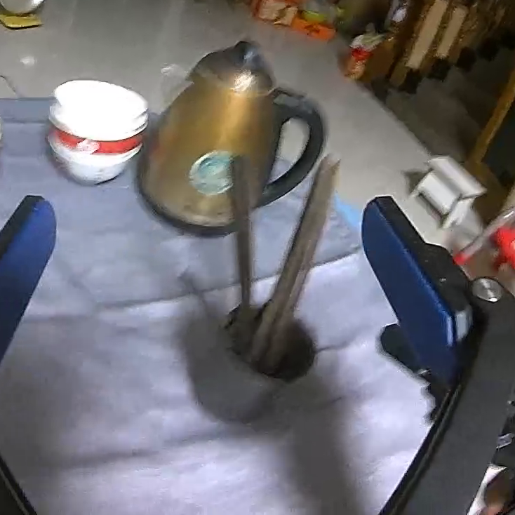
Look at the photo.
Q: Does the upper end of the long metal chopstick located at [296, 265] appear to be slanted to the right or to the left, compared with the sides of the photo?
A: Right.
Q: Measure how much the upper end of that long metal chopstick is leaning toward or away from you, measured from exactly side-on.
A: Toward by 8°.
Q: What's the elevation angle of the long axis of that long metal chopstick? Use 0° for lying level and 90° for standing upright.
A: 56°.
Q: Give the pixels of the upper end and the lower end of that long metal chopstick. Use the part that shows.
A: [331, 157] and [256, 369]
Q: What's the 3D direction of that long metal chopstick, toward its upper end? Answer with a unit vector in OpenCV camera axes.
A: x=0.31, y=-0.94, z=-0.15
